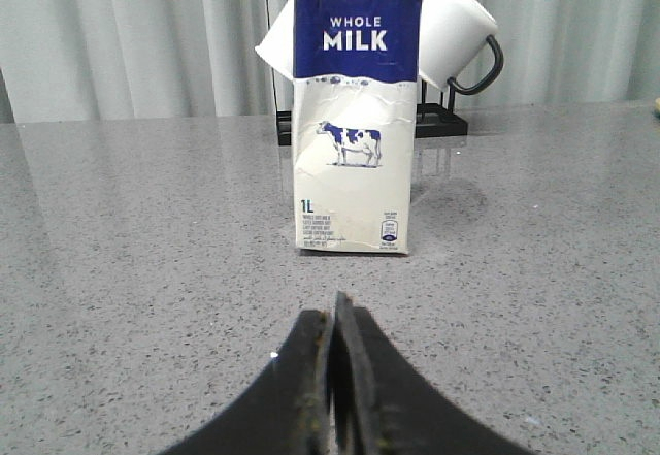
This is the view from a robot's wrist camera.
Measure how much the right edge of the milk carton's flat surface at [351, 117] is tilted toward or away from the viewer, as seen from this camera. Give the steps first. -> Normal (right, down, forward): [-0.14, 0.36, -0.92]
Result: toward by 6°
